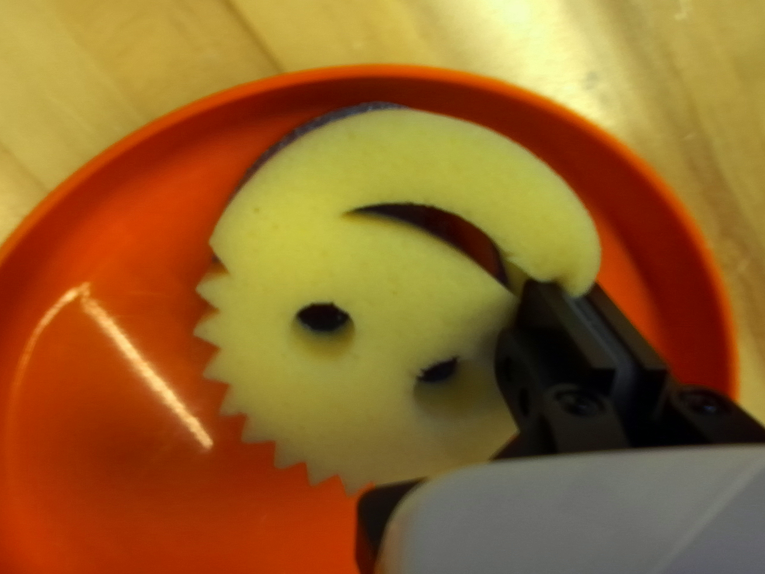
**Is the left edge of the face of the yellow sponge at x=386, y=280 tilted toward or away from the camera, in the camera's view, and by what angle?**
1° toward.

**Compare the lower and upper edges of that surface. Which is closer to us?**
Upper.

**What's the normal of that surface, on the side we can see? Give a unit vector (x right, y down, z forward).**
[0.01, 0.40, -0.92]

